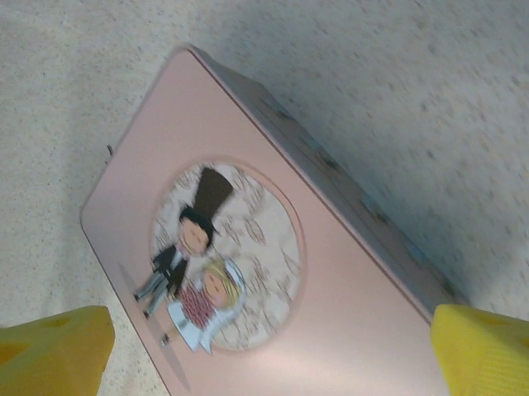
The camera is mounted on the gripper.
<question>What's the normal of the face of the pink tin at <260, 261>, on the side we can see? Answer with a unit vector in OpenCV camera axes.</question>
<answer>x=-0.53, y=0.03, z=-0.85</answer>
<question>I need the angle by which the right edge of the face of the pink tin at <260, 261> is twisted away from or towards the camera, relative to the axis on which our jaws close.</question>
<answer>31 degrees towards.</answer>
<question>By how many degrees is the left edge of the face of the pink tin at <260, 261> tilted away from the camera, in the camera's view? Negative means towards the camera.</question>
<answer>33</answer>
